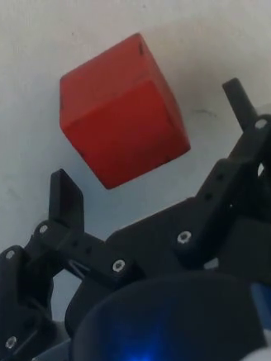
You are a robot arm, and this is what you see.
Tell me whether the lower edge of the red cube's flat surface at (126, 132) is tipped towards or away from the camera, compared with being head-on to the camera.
Away from the camera.
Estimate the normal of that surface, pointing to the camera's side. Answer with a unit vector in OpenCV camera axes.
[0.08, 0.67, -0.74]
